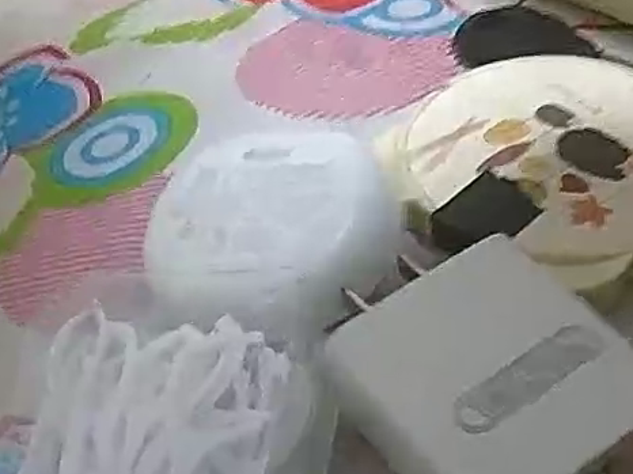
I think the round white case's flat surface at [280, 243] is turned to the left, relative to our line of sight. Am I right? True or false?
true

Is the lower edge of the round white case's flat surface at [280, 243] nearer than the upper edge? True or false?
true

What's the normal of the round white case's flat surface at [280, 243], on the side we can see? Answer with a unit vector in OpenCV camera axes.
[-0.29, -0.47, -0.83]

